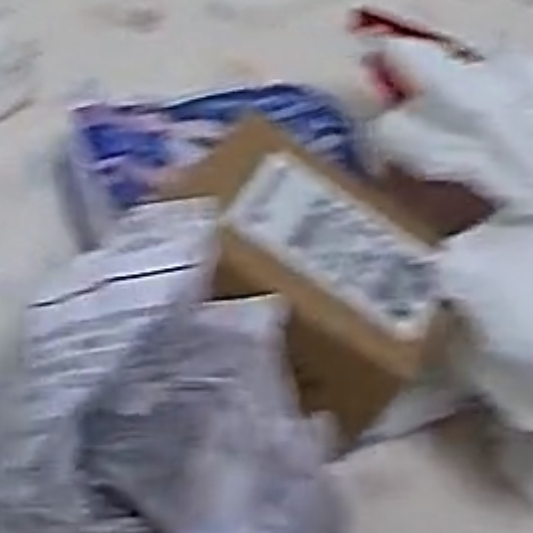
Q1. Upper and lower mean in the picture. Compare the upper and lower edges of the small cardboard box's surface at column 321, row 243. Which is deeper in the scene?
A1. the upper edge

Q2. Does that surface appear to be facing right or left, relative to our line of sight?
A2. right

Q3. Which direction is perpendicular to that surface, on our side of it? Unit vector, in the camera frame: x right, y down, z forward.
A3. [0.37, -0.57, -0.73]

